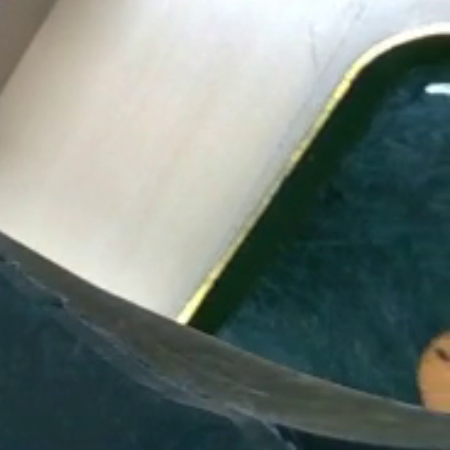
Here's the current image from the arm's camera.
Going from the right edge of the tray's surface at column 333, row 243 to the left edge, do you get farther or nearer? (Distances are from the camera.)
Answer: Farther
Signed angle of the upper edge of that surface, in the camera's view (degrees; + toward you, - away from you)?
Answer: -2
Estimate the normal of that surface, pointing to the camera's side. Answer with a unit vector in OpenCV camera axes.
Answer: [-0.30, -0.04, -0.95]
